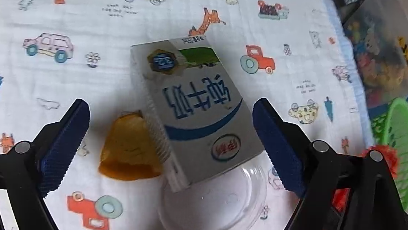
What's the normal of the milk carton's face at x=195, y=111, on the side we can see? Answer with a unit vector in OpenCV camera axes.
(0.29, -0.41, -0.87)
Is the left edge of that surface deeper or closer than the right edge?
closer
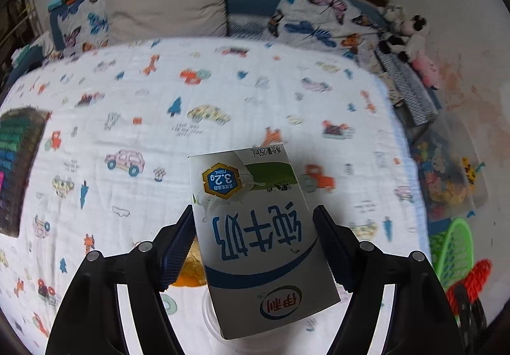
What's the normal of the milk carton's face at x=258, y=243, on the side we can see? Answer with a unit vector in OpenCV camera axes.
(0.12, -0.49, -0.86)
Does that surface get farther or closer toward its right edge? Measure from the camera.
farther
